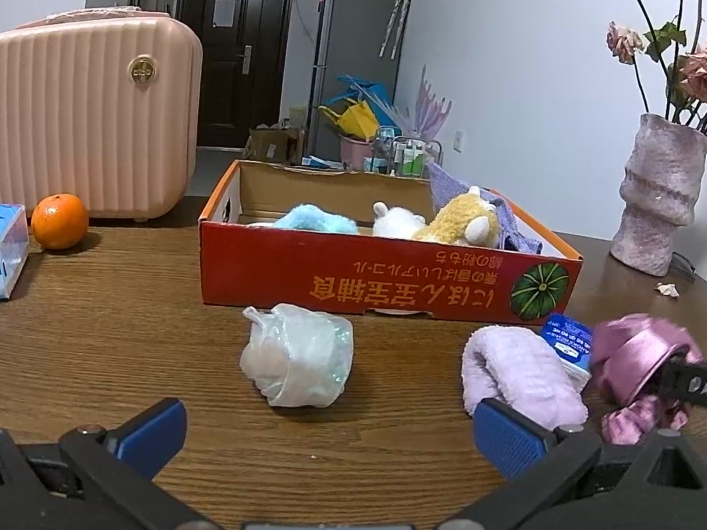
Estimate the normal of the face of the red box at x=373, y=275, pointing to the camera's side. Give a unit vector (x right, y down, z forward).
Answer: x=0.11, y=0.47, z=-0.87
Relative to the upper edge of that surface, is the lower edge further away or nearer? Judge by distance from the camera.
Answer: further away
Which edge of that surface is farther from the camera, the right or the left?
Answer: right
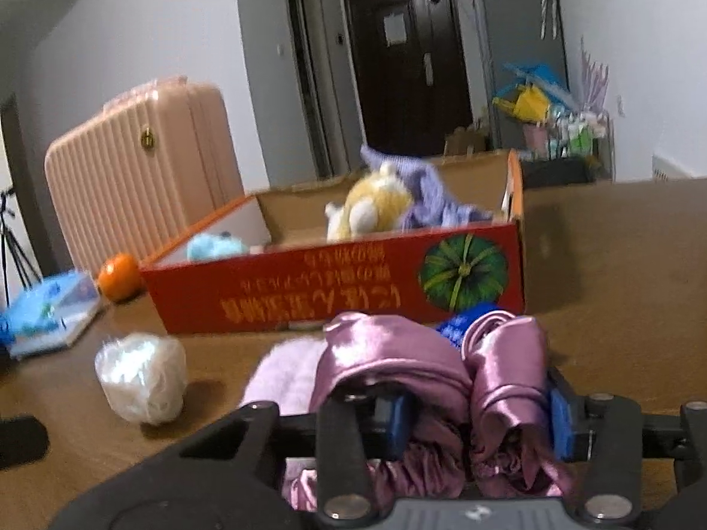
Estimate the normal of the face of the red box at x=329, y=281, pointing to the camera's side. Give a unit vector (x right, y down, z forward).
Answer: x=-0.28, y=0.48, z=-0.83
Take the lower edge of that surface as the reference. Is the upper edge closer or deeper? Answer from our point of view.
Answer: closer
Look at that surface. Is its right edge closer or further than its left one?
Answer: closer
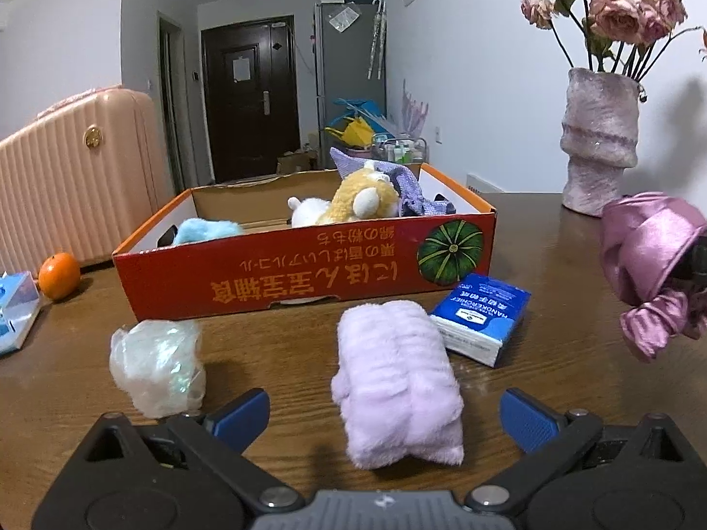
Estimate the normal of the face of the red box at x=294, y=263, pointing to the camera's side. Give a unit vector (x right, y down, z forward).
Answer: x=0.11, y=0.48, z=-0.87
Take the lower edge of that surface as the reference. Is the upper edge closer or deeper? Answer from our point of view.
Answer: closer
